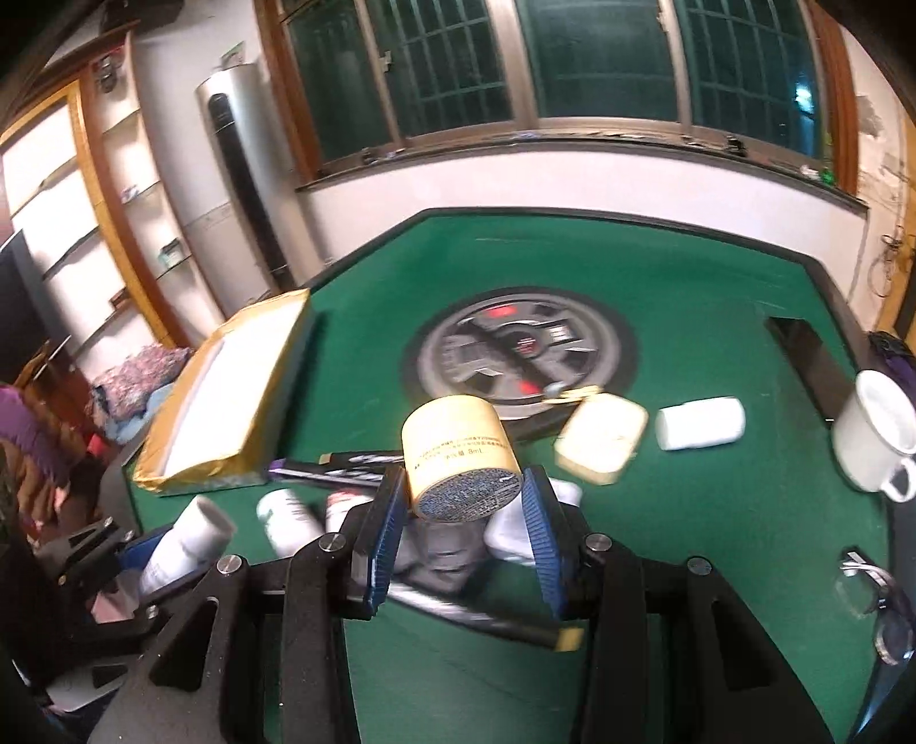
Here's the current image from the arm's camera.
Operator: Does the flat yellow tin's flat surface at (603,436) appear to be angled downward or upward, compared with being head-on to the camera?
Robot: up
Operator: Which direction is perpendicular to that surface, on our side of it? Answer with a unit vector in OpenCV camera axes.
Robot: x=-0.22, y=-0.72, z=-0.65
